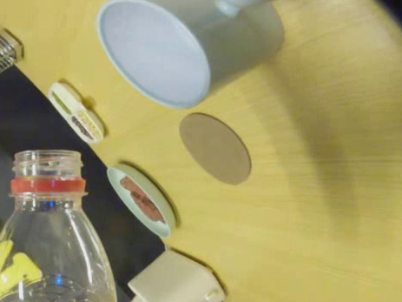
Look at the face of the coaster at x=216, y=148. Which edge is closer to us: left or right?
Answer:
right
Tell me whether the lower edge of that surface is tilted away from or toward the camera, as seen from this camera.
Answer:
away
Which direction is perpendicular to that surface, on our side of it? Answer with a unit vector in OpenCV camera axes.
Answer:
(-0.67, 0.57, -0.48)
